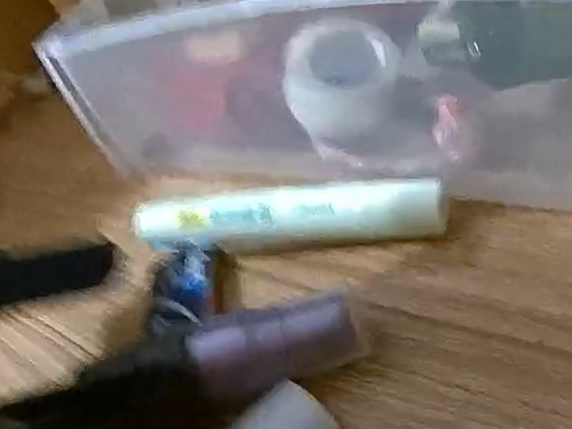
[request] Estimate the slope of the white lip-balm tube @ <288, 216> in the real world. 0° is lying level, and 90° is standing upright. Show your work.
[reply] Ends: right <446, 210>; left <133, 228>
Axis, left to right (right, down, forward): [0.91, -0.04, -0.42]
Up: [-0.44, -0.68, -0.59]
Result: 7 degrees
